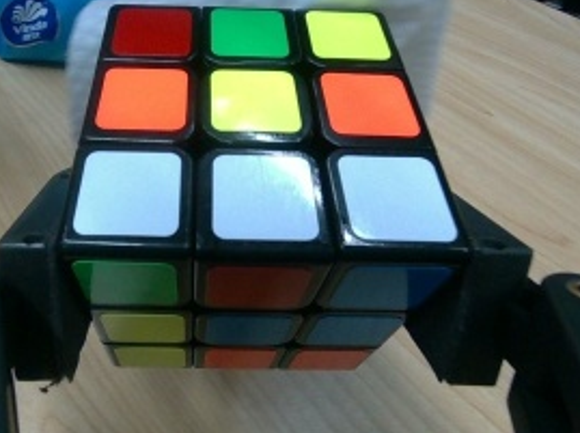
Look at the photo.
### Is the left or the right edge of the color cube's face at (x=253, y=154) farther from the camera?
the right edge

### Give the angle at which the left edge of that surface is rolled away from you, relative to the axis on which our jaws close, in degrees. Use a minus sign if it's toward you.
0

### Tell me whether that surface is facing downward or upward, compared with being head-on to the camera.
upward

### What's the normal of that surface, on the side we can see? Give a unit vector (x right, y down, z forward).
(0.19, -0.46, -0.87)

